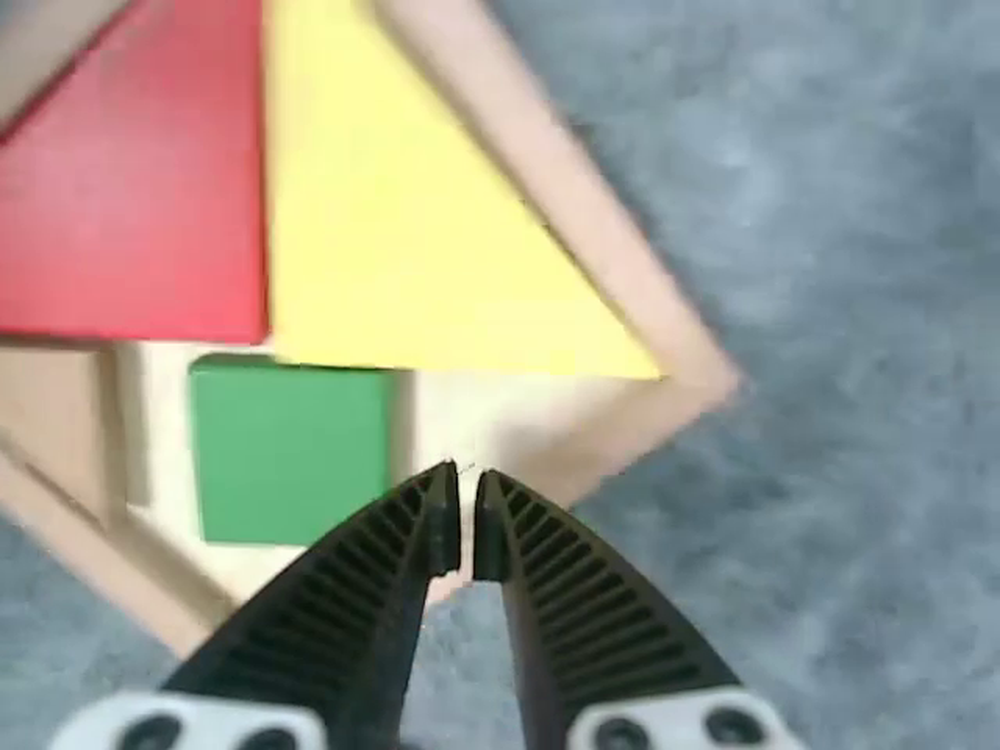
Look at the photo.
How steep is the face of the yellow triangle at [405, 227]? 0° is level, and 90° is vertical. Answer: 2°
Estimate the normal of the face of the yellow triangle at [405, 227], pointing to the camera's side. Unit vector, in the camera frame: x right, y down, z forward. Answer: (0.04, 0.30, -0.95)
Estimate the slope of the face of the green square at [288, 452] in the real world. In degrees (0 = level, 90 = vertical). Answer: 2°
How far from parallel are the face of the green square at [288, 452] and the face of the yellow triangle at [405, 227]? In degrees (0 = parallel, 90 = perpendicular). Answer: 4°
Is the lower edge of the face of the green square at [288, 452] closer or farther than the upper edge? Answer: farther
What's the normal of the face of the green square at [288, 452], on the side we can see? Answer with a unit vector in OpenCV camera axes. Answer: (-0.02, 0.28, -0.96)
